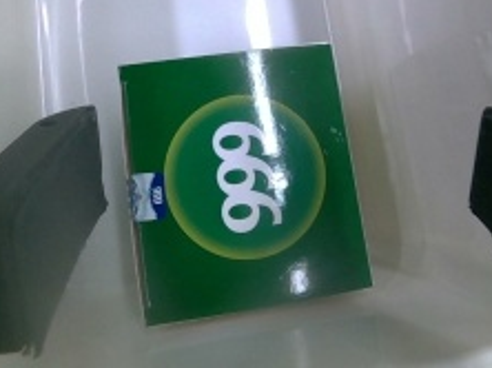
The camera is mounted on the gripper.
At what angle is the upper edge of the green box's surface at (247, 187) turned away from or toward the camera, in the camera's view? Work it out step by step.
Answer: Normal (right, down, forward): [0.07, 0.00, -1.00]
Result: 0°
